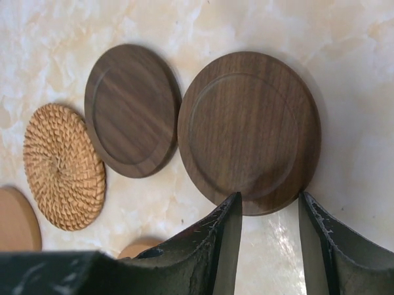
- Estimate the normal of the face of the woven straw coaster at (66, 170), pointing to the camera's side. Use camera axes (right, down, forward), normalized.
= x=-0.64, y=0.10, z=-0.76
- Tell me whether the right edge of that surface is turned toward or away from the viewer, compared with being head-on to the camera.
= toward
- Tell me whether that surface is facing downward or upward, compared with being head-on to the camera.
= down
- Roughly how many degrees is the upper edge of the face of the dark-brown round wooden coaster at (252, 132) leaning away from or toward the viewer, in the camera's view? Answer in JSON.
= {"direction": "toward", "degrees": 2}
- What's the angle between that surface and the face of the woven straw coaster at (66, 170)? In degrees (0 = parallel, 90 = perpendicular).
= 2 degrees
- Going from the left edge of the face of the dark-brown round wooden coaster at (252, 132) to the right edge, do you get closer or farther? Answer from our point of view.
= closer
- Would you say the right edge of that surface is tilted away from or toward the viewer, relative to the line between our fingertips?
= toward
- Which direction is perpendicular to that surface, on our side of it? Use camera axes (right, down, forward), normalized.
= x=-0.62, y=0.08, z=-0.78
